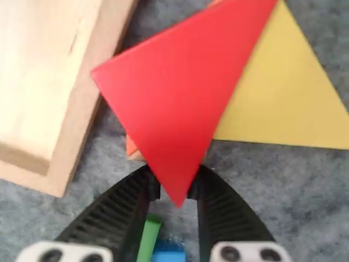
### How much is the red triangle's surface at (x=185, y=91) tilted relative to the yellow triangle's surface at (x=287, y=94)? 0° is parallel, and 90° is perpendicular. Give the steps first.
Normal (right, down, forward): [0.14, 0.42, -0.90]
Other normal: [-0.07, 0.45, -0.89]
Result: 12 degrees

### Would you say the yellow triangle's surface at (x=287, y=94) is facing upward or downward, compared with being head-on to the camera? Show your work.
Normal (right, down, forward): [-0.07, 0.45, -0.89]
Result: down

